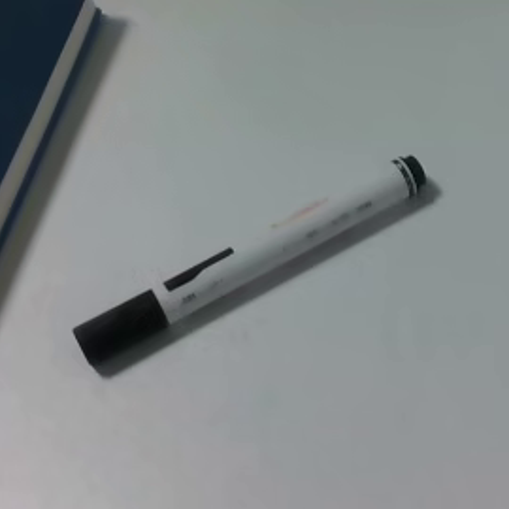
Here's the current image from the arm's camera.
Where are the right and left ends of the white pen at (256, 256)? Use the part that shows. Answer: (422, 169) and (81, 348)
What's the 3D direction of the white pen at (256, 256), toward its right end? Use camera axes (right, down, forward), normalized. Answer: (0.88, -0.46, 0.12)
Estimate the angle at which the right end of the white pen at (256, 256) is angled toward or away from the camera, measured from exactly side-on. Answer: 7° away from the camera
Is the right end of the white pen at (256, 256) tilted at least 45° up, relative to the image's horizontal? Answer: no
